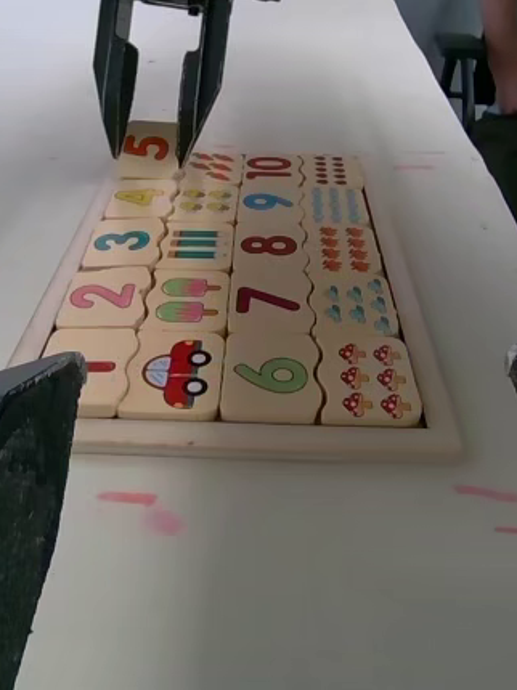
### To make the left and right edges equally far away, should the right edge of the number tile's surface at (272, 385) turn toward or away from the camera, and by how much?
Turn it 4° toward the camera

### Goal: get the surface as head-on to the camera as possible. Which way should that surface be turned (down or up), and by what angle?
Turn it 45° down

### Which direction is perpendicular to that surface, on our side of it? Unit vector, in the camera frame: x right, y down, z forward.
x=0.03, y=-0.75, z=-0.66

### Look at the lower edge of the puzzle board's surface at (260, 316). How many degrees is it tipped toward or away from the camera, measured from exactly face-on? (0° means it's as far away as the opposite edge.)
53° toward

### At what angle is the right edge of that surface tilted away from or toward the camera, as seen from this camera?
3° away

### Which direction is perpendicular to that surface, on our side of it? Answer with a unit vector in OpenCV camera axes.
x=0.03, y=-0.77, z=-0.64

